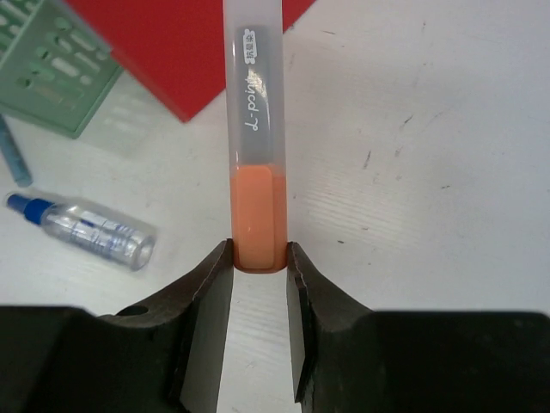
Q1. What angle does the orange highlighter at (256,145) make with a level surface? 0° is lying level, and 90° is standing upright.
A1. 6°.

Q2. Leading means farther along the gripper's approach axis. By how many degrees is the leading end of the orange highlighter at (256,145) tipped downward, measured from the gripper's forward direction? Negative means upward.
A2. -42

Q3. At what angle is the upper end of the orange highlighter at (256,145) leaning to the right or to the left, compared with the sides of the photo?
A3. 1° to the left.

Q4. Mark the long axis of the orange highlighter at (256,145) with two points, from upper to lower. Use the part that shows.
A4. (252,0) and (259,272)

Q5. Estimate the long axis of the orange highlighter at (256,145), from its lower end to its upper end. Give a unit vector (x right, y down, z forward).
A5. (-0.02, -1.00, -0.04)

